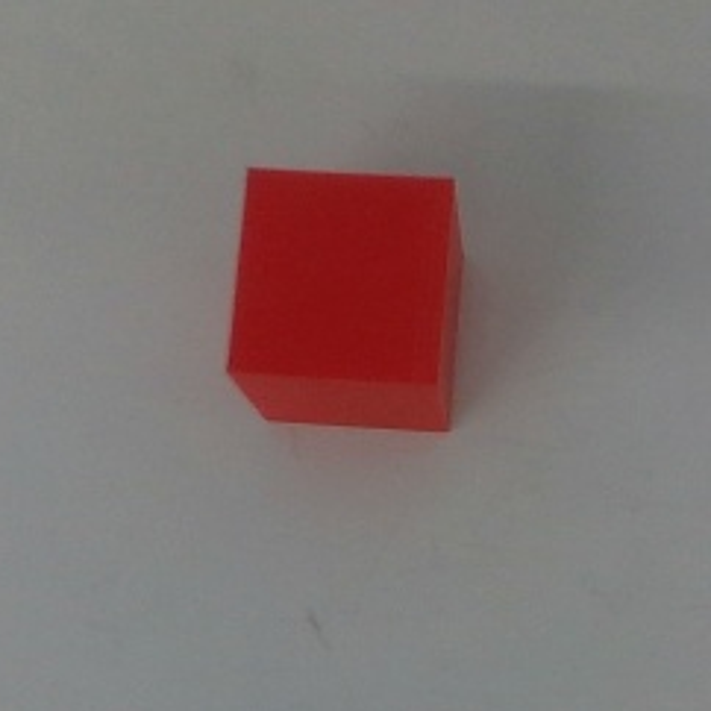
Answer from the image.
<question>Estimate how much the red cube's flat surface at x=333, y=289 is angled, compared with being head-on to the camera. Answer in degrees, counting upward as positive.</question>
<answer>11</answer>
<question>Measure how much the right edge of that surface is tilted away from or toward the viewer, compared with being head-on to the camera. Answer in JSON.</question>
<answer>{"direction": "toward", "degrees": 7}</answer>
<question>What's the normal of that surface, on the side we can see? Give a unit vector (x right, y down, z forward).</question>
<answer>(-0.10, -0.14, -0.99)</answer>
